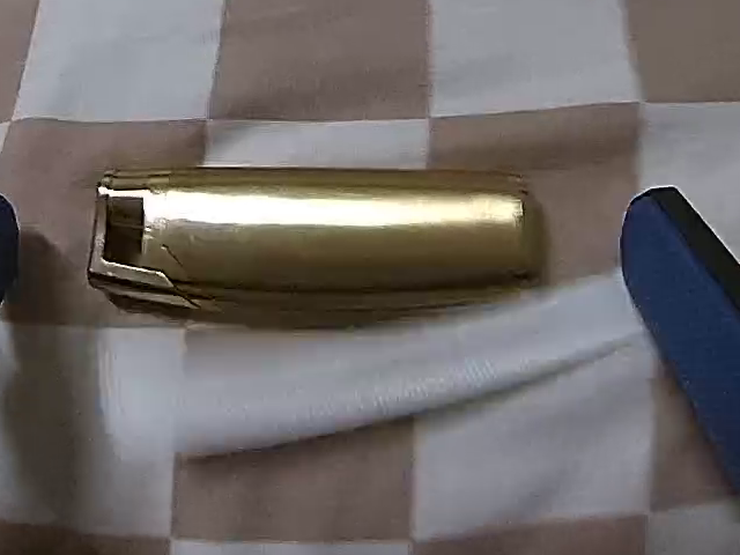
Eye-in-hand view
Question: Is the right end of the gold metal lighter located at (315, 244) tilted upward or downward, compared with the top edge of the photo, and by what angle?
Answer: upward by 2°

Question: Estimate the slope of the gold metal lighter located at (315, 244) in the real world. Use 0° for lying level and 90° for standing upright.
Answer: 0°

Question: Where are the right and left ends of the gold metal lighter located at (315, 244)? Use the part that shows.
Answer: (542, 229) and (88, 242)

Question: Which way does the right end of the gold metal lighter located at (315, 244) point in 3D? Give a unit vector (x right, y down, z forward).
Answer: x=1.00, y=-0.04, z=0.01

